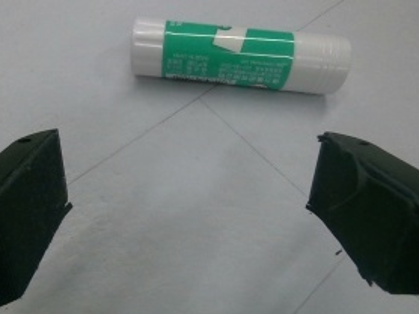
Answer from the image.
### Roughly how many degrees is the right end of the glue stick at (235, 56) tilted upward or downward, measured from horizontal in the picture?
down by 7°

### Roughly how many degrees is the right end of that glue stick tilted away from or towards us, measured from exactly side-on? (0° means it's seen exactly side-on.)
away by 8°

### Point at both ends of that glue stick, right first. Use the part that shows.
(348, 70) and (131, 45)

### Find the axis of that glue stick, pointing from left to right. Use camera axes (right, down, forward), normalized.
x=0.99, y=0.12, z=0.09

